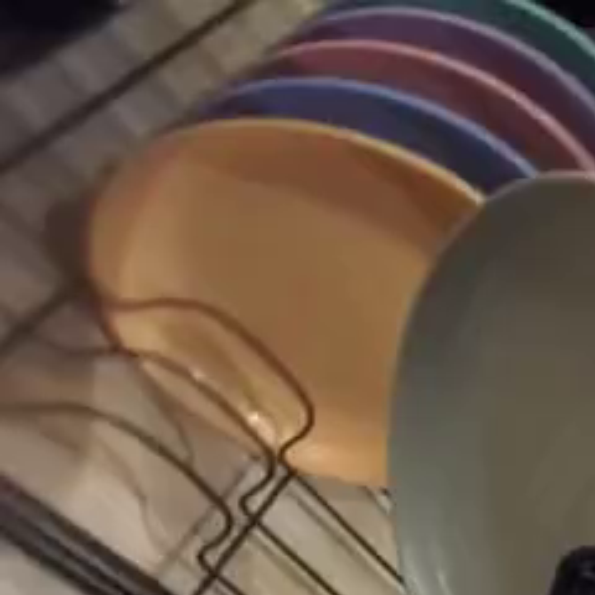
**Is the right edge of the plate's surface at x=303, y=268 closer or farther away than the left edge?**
Closer

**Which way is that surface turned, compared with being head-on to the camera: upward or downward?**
Downward

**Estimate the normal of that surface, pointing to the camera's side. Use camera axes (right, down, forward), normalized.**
[-0.29, 0.55, -0.79]

